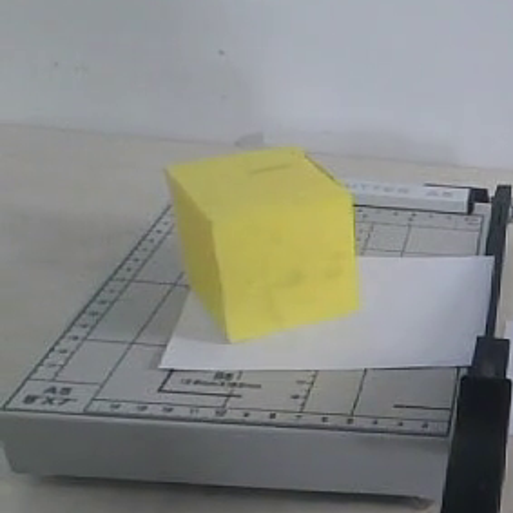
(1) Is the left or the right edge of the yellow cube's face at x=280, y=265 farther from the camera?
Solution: The right edge.
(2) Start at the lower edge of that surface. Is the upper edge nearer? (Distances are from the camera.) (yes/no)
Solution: Yes.
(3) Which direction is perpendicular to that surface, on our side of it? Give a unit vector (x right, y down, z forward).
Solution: [0.33, 0.44, -0.84]
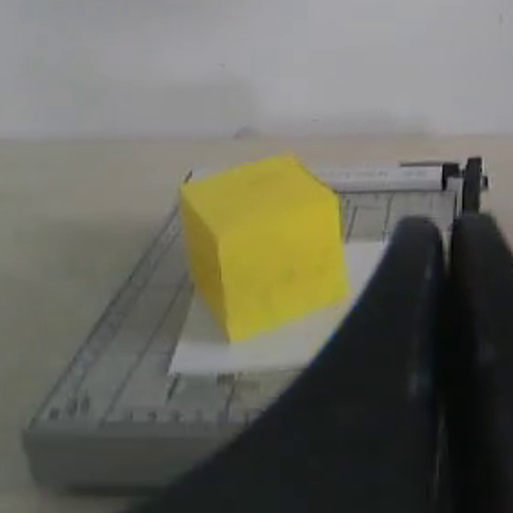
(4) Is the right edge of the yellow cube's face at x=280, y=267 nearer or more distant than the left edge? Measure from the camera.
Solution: More distant.
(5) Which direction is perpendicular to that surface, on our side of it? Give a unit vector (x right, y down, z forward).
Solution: [0.37, 0.47, -0.80]
